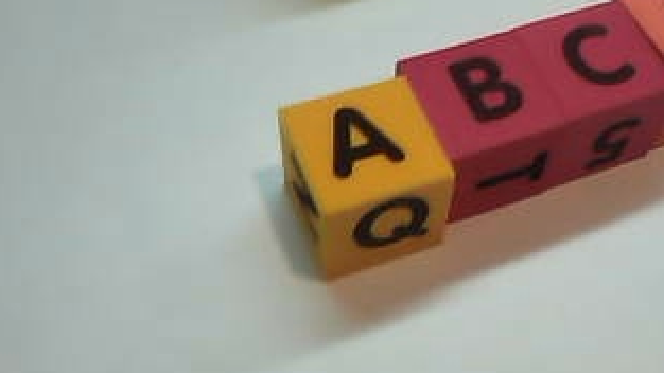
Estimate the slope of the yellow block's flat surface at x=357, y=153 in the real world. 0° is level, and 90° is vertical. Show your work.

Normal (right, down, forward): x=-0.02, y=-0.53, z=-0.85
Up: x=-0.01, y=-0.54, z=-0.84
Result: 1°

